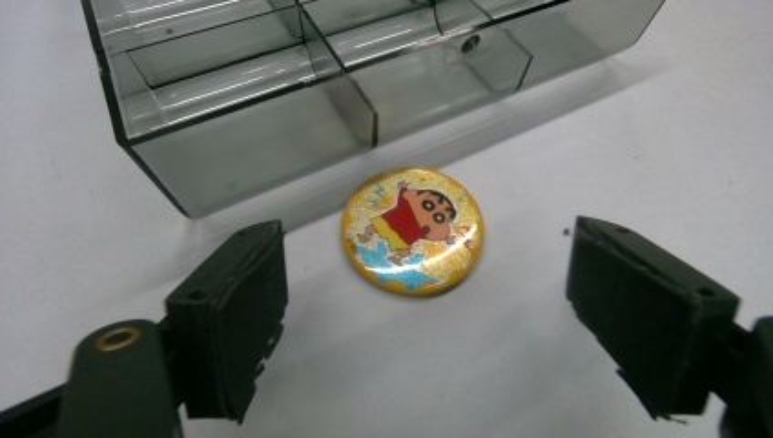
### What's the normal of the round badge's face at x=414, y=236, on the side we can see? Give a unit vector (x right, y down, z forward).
x=0.02, y=-0.47, z=-0.88

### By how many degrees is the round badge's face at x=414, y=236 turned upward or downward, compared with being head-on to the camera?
25 deg upward.

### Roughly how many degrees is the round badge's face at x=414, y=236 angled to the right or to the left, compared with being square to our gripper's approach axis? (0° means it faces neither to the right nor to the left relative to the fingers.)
2 deg to the right.

